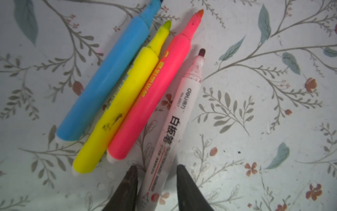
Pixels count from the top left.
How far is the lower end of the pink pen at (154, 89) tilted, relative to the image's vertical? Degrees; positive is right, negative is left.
-31
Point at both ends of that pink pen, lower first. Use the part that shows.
(110, 162) and (202, 9)
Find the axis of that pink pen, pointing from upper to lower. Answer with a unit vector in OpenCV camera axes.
(-0.54, 0.84, -0.03)
